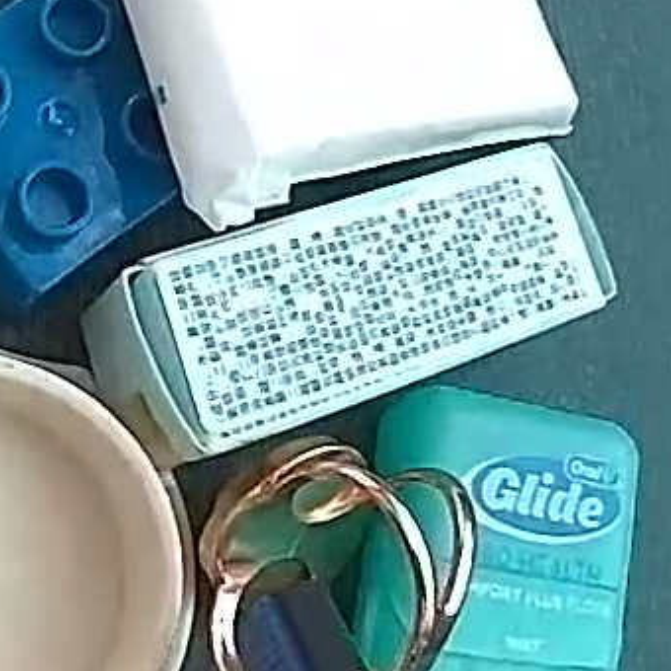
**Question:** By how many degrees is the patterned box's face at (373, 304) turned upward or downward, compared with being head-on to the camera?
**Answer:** up by 12°

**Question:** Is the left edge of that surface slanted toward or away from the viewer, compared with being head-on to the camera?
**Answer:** toward

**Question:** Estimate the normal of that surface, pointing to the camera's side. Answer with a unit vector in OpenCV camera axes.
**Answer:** (0.45, -0.16, -0.88)

